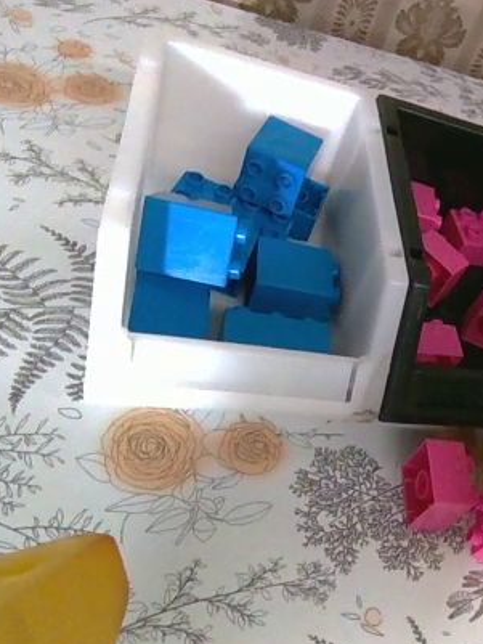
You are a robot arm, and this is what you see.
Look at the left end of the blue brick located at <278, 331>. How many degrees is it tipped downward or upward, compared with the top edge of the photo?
Up by 8°.

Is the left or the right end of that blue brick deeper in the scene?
Right.

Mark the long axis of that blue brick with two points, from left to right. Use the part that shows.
<223, 323> and <331, 338>

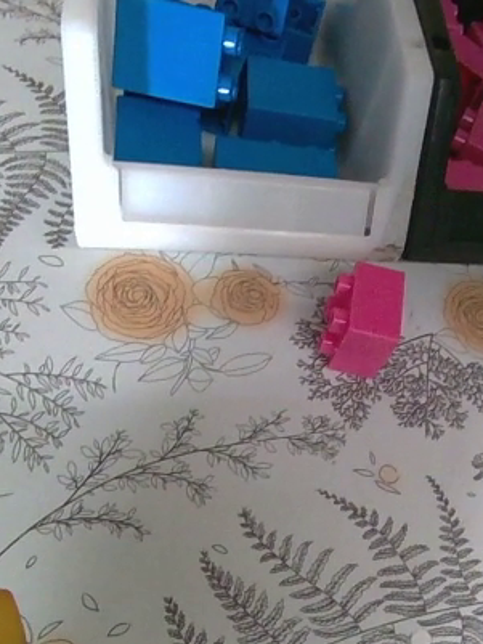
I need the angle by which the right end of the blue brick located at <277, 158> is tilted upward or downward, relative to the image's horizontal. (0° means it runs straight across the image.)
Down by 7°.

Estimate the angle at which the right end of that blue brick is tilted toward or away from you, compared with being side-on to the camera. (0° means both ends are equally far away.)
Away by 7°.

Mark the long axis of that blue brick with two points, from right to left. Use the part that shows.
<338, 166> and <214, 150>

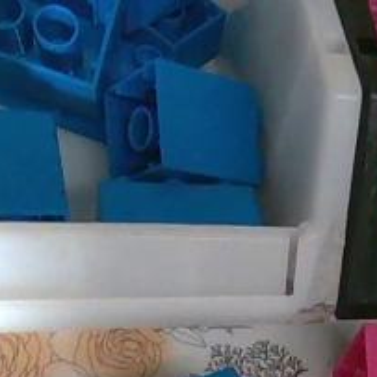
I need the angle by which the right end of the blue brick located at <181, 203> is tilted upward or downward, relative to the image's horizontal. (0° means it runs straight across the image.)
Down by 4°.

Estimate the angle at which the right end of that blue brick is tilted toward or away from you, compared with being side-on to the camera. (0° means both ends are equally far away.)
Away by 10°.

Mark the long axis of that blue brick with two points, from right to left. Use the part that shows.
<261, 209> and <98, 198>

